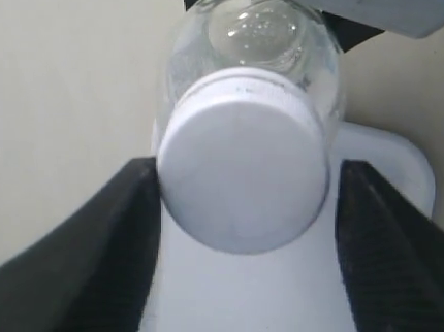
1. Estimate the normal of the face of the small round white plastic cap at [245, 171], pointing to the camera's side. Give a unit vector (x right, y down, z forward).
x=-0.16, y=0.38, z=-0.91
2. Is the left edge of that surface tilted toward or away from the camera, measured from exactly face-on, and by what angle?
Away from the camera by 8°.
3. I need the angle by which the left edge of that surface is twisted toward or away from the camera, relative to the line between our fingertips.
Away from the camera by 7°.
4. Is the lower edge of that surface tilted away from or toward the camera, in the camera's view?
Away from the camera.
